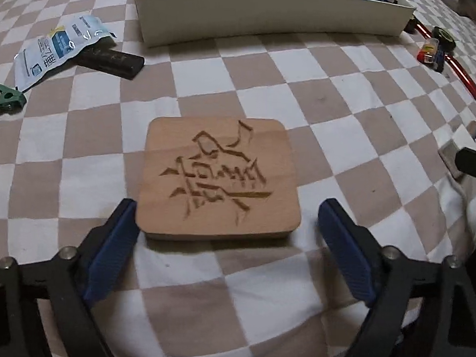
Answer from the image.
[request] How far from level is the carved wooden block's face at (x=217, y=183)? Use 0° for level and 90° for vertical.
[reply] 2 deg
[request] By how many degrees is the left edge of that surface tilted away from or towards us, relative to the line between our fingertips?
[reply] 3 deg towards
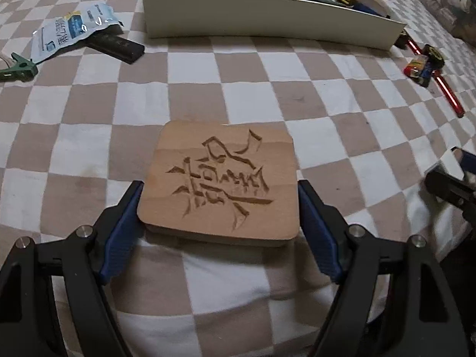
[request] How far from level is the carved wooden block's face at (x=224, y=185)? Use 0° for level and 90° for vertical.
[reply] 10 deg
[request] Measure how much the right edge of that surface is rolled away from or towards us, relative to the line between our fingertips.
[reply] 2 deg away
